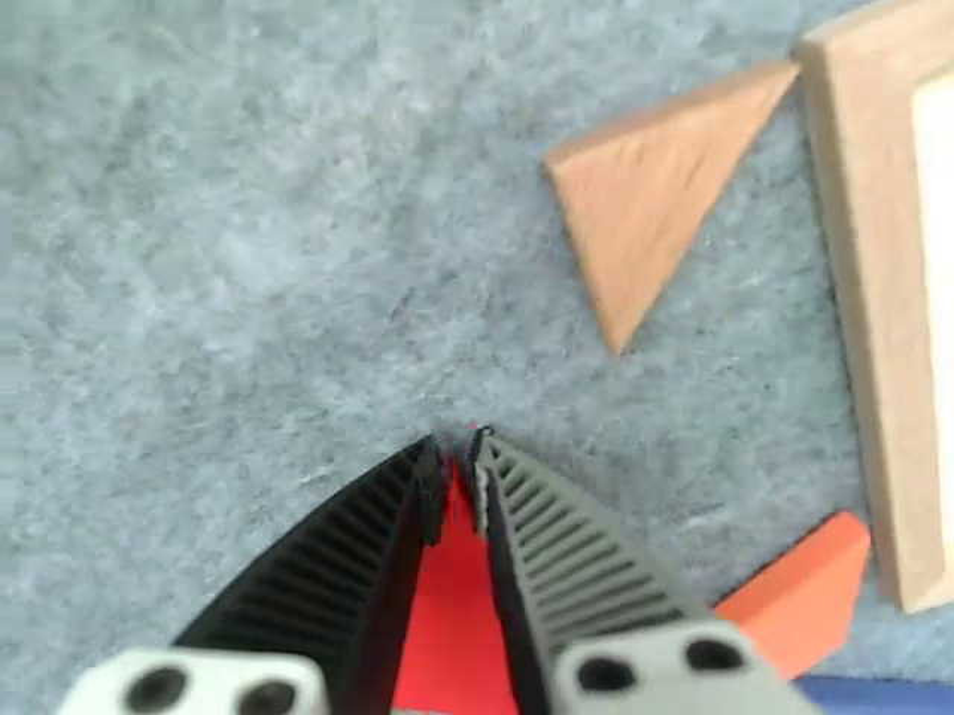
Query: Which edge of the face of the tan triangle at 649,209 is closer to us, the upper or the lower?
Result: upper
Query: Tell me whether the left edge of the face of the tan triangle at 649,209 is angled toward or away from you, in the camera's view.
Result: toward
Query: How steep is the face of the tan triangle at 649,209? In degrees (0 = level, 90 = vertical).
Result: 1°
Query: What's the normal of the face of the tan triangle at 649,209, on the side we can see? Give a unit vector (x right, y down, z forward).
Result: [0.08, 0.53, -0.85]
